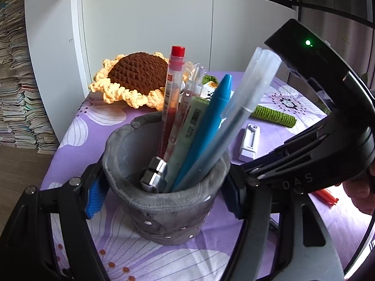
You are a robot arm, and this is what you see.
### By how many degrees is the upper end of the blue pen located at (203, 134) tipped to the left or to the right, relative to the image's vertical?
Right by 27°.

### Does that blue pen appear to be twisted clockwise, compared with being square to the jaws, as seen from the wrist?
Yes.

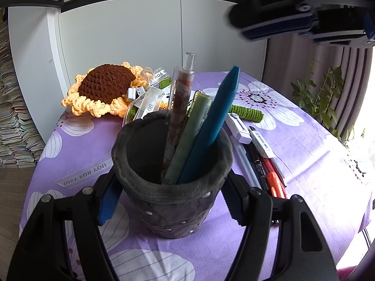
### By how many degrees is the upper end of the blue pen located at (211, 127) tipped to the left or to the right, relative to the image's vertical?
Right by 25°.

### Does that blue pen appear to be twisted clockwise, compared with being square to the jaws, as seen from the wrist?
Yes.

